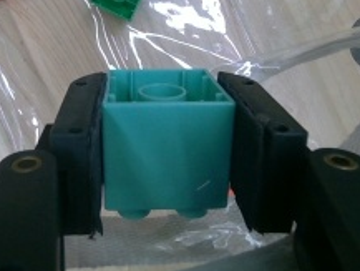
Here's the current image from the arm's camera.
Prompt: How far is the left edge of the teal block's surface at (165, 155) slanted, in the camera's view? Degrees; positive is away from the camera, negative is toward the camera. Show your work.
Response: Normal (right, down, forward): x=0.15, y=0.35, z=-0.92
Result: -7

